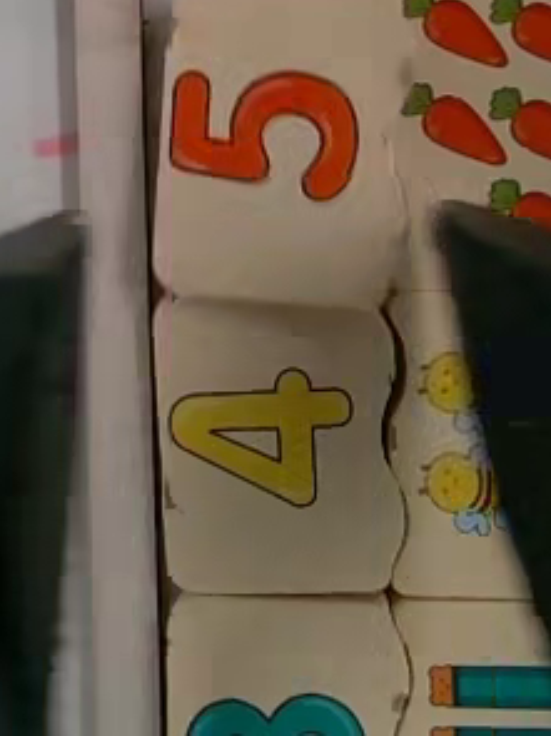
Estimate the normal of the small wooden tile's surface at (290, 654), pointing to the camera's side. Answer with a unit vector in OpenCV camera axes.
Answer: x=-0.01, y=0.20, z=-0.98
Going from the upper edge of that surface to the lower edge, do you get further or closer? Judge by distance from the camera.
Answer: further
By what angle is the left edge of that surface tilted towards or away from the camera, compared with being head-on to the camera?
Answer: 0 degrees
